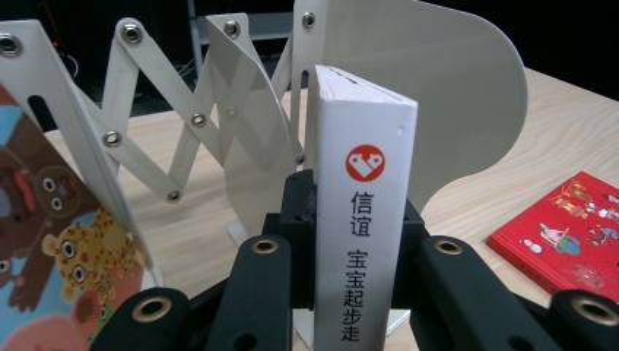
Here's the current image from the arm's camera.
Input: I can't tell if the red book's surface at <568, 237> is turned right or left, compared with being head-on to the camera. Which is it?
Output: Right
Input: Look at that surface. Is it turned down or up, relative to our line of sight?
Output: Up
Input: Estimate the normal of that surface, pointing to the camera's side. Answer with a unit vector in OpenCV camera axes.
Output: [0.07, -0.77, -0.64]
